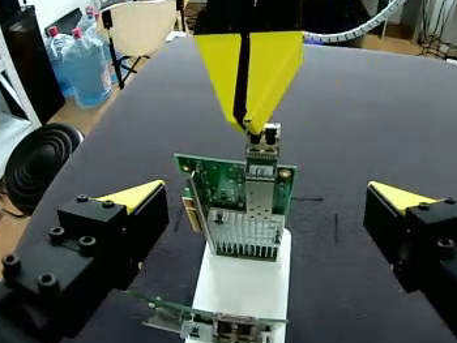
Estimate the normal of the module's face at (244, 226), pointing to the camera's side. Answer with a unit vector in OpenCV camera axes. x=-0.15, y=0.79, z=-0.59
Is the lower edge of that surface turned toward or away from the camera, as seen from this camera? Away.
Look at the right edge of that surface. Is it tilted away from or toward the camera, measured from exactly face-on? Toward.
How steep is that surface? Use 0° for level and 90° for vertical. 90°.
